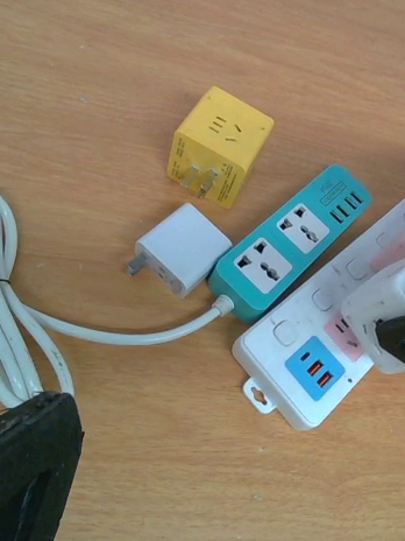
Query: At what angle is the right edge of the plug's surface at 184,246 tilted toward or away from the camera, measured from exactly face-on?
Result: Away by 8°.
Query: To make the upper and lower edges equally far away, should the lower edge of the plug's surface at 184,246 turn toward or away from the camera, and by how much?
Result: Turn it away from the camera by 26°.
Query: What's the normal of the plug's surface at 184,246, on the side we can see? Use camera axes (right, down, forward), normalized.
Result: x=0.17, y=-0.39, z=-0.91
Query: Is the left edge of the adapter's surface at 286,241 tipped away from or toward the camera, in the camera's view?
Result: Toward.
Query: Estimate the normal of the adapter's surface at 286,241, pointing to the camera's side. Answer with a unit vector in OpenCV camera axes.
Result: x=0.18, y=-0.39, z=-0.90
